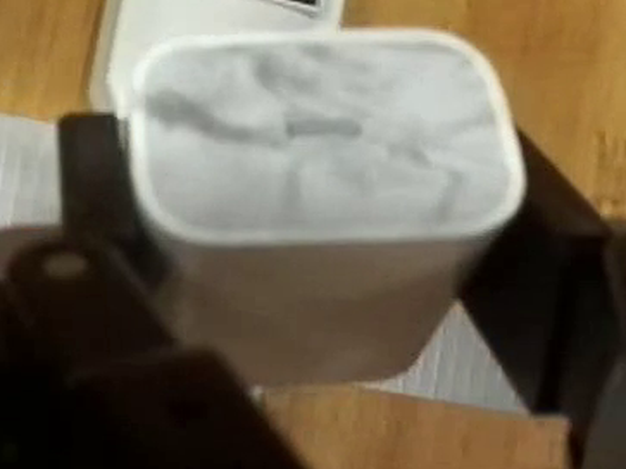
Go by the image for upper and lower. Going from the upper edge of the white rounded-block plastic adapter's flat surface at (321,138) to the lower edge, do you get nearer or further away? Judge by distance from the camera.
Nearer.

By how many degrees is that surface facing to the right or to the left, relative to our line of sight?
Right by 14 degrees.

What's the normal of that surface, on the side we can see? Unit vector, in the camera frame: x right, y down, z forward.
x=0.21, y=-0.43, z=-0.88

